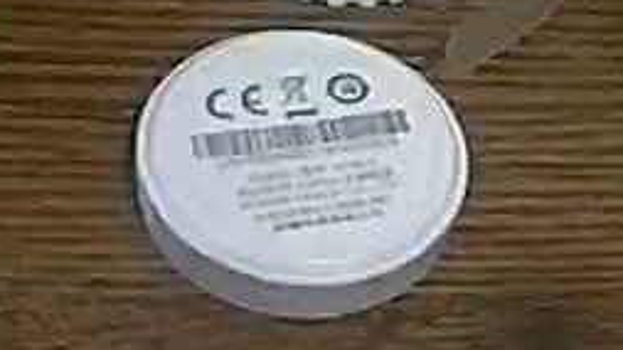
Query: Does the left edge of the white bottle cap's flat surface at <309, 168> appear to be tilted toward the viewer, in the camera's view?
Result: yes
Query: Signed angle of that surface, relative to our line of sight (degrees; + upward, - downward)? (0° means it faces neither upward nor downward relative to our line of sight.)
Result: 37
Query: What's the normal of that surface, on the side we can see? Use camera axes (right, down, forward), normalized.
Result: (0.11, -0.60, -0.79)
